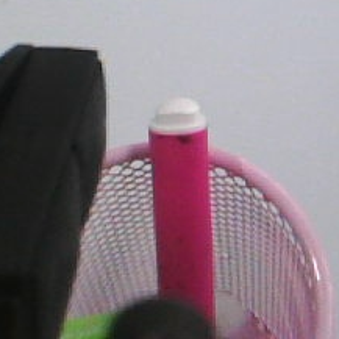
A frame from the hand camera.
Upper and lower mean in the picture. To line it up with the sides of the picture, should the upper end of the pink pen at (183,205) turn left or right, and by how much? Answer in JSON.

{"turn": "right", "degrees": 2}

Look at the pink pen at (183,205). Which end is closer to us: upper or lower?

Upper.

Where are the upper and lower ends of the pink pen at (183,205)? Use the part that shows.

(178,98) and (187,323)

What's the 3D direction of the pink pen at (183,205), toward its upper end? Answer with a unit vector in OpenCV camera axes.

[-0.05, -0.85, -0.52]

